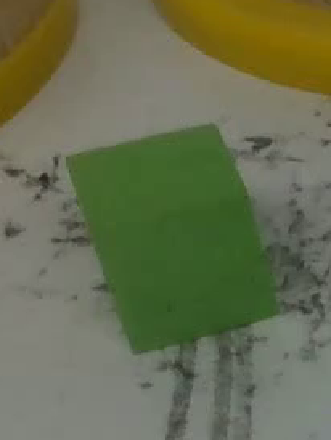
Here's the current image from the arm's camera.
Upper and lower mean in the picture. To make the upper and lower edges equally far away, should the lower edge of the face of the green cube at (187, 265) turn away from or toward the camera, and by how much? Turn it toward the camera by 31 degrees
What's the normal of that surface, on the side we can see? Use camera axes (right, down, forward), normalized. x=0.10, y=0.49, z=-0.87
